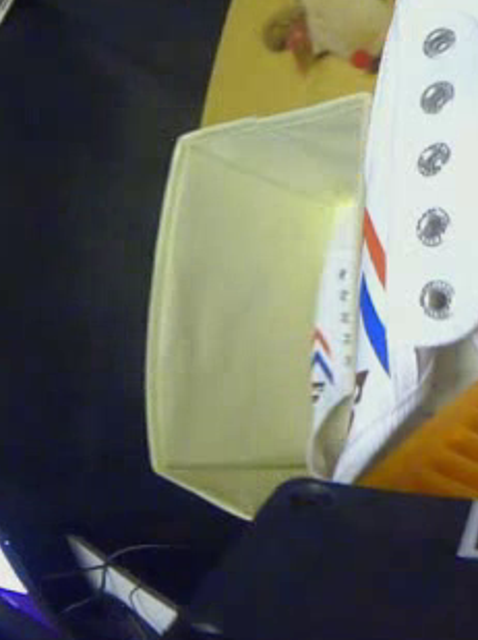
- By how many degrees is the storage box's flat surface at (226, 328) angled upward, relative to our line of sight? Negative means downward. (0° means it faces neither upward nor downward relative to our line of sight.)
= -3
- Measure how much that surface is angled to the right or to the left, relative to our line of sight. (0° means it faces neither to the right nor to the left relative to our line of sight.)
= Right by 32 deg
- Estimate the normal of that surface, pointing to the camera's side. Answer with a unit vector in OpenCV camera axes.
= [0.55, 0.04, -0.83]
